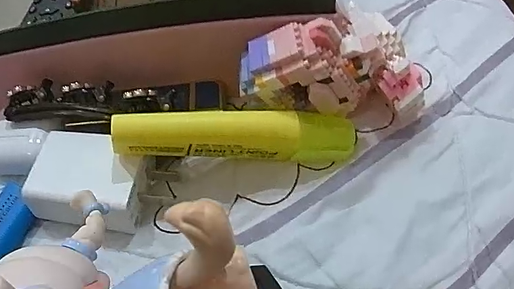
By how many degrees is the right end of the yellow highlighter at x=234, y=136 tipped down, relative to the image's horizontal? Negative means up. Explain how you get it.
Ends: right x=357, y=141; left x=109, y=133
Result: 2

